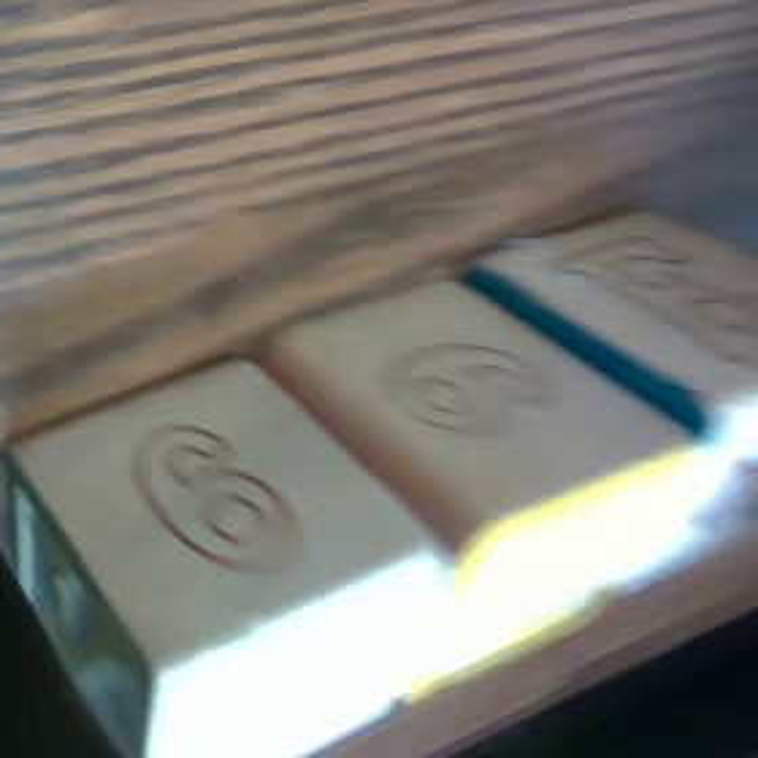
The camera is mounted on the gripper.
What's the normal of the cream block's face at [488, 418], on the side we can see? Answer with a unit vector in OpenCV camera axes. x=0.26, y=-0.69, z=-0.67
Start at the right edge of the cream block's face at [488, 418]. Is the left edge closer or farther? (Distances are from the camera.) closer
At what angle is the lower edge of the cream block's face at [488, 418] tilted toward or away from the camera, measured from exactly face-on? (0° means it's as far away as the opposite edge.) toward by 45°
